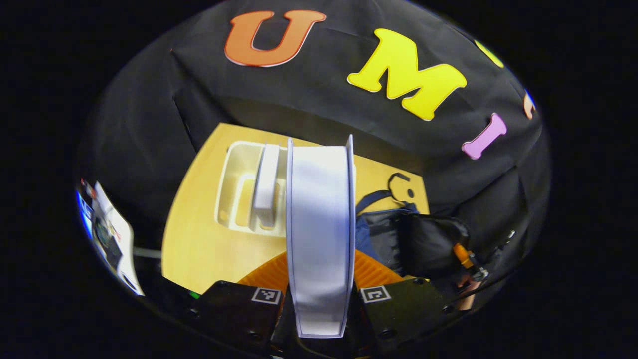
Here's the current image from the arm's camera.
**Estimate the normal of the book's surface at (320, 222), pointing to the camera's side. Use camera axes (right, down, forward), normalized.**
[0.01, -0.21, -0.98]

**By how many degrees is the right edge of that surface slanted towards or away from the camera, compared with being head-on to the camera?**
1 degree away

